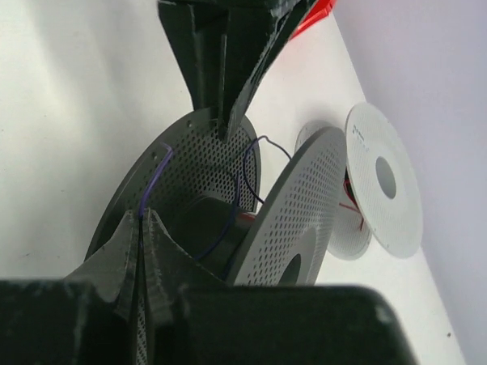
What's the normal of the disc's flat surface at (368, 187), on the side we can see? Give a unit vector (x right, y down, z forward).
[0.76, -0.21, -0.61]

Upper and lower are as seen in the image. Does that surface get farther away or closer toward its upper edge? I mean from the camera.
Farther away.

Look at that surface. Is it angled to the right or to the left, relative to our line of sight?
Right.

